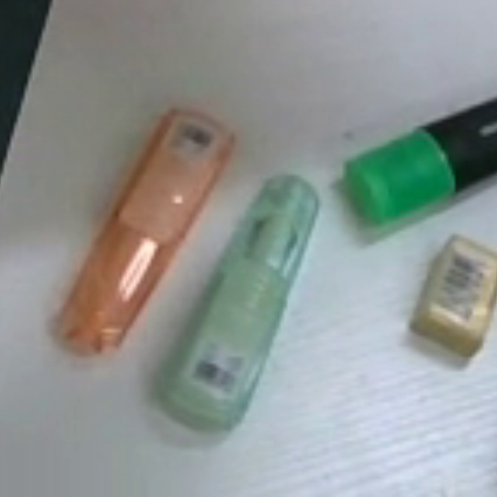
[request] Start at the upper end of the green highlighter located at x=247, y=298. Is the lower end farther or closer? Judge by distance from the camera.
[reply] Closer
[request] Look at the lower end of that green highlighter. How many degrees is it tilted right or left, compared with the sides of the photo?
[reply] Left by 25°
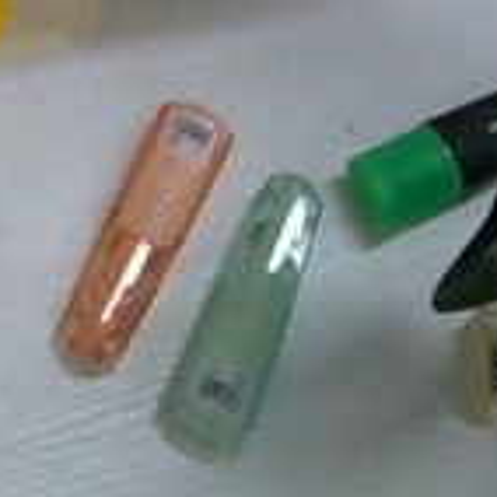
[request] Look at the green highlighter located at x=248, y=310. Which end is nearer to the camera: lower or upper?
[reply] Lower
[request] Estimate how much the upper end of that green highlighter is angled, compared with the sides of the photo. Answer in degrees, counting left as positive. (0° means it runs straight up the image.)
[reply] -22
